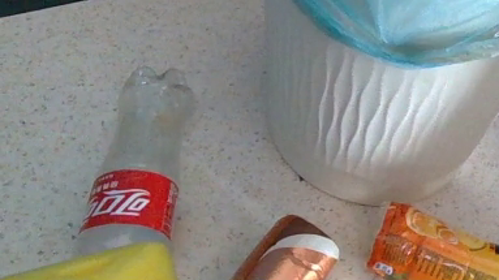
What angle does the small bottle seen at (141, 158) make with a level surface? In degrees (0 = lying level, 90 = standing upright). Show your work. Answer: Ends: upper (162, 66); lower (119, 258)
Axis, lower to upper (right, down, forward): x=0.02, y=-0.76, z=0.65
Up: x=0.01, y=-0.59, z=-0.80
Result: 4°.
